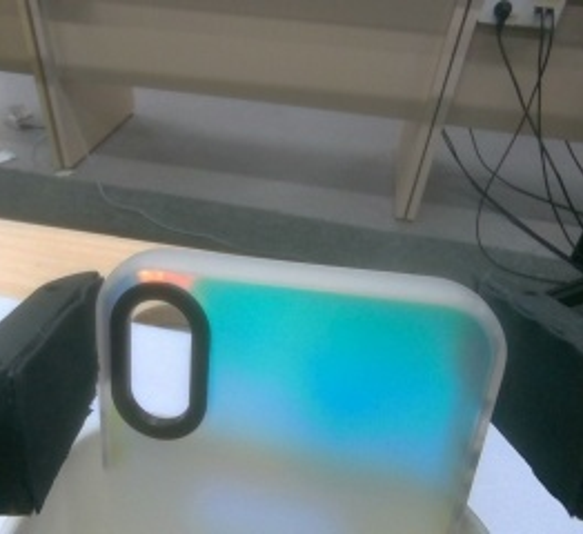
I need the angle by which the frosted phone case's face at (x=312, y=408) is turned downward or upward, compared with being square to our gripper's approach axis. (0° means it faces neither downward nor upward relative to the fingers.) down by 2°
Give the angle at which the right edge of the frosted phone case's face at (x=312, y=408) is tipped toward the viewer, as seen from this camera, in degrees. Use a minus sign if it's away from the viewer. -3
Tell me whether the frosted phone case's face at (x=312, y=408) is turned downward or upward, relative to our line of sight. down
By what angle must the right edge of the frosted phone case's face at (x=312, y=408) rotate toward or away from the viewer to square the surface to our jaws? turn it away from the viewer by 5°
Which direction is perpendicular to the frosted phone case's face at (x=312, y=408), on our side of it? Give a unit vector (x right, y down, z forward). x=0.02, y=0.35, z=-0.94
